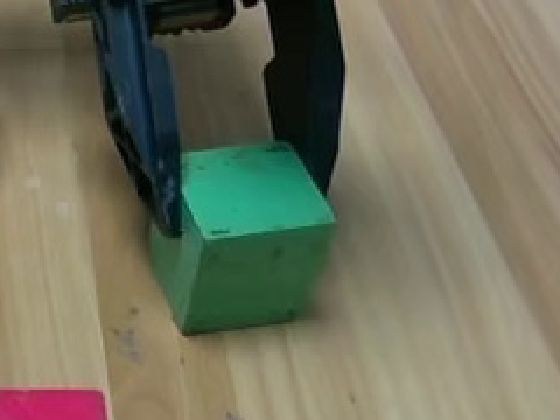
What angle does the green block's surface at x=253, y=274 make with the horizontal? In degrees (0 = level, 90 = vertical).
84°

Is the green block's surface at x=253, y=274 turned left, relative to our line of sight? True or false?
false

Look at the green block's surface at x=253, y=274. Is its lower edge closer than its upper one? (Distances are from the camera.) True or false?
false

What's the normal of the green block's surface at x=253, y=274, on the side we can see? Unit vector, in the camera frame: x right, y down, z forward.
x=0.40, y=0.58, z=-0.71

